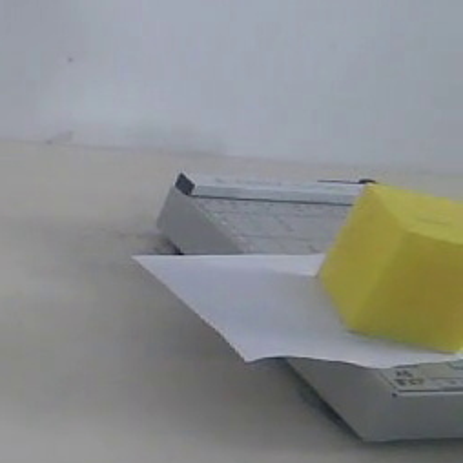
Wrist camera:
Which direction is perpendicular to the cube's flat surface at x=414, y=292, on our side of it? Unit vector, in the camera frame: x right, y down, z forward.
x=0.20, y=0.44, z=-0.87

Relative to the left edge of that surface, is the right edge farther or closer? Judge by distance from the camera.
farther

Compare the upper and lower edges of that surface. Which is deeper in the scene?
the lower edge

